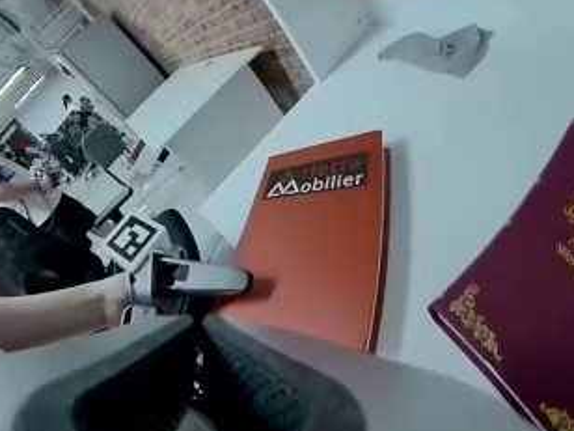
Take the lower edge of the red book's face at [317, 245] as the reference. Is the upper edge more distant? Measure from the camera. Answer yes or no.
Yes.
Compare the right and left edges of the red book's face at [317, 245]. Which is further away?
Left.
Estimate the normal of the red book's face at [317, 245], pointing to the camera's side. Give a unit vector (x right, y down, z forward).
x=-0.46, y=-0.54, z=-0.70
